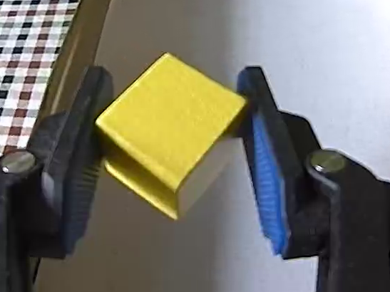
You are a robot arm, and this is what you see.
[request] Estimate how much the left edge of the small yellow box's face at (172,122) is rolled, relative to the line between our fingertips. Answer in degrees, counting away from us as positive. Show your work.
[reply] Normal (right, down, forward): [0.02, -0.43, -0.90]
Line between the fingertips: [1.00, -0.01, 0.06]
Result: 2
